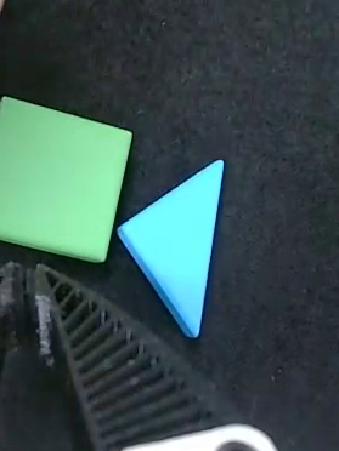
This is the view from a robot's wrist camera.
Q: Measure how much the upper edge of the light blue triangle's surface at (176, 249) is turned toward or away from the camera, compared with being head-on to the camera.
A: Away from the camera by 4 degrees.
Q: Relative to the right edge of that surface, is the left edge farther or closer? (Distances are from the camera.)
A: Closer.
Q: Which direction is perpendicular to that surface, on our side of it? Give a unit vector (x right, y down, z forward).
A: (0.30, -0.11, -0.95)
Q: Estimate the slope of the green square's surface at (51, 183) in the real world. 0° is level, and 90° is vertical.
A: 0 degrees.
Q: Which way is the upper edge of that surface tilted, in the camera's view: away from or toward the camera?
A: Away from the camera.
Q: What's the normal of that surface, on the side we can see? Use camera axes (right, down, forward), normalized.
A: (0.31, -0.11, -0.94)
